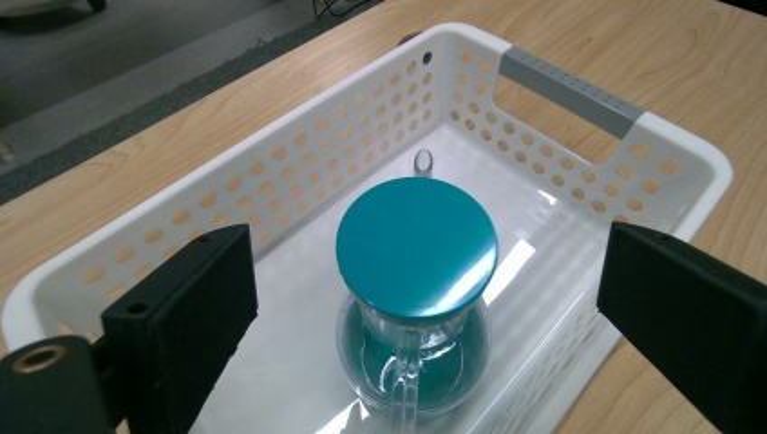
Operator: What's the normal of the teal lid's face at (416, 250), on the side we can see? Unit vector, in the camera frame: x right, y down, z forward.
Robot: x=-0.04, y=-0.55, z=-0.83
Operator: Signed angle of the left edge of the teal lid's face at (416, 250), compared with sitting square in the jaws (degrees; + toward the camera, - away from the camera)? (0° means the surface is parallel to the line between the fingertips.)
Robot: -2
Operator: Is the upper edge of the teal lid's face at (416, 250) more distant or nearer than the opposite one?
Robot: more distant
